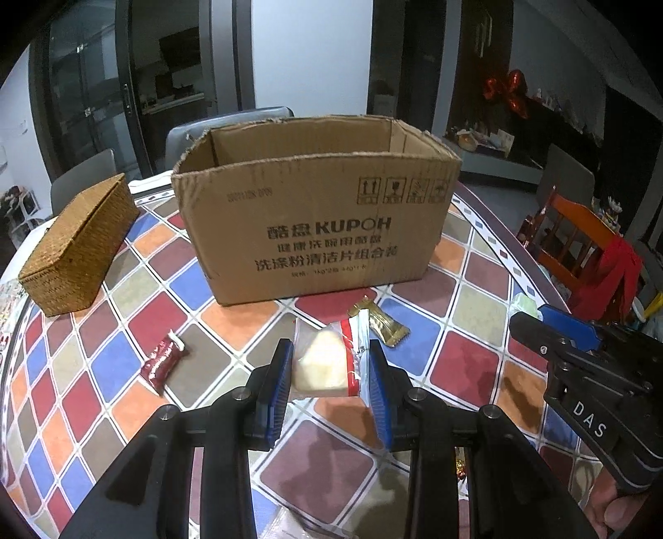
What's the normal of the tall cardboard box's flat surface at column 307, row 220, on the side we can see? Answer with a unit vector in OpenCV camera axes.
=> x=0.19, y=0.72, z=-0.67
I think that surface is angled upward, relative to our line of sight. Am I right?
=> No.
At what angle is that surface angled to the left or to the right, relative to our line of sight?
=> To the right by 9 degrees.
